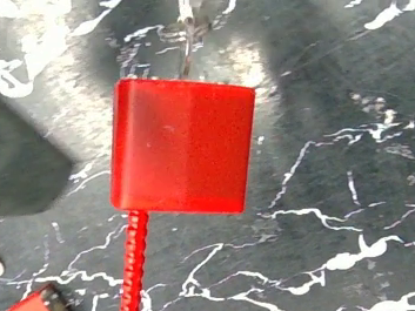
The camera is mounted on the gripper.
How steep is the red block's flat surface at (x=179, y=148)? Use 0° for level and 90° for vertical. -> 28°
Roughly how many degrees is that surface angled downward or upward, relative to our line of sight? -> Down by 2°
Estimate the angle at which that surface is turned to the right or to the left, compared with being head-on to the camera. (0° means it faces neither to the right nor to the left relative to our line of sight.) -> Right by 9°
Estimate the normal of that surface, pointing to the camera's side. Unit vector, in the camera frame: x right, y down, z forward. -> [0.21, 0.04, -0.98]
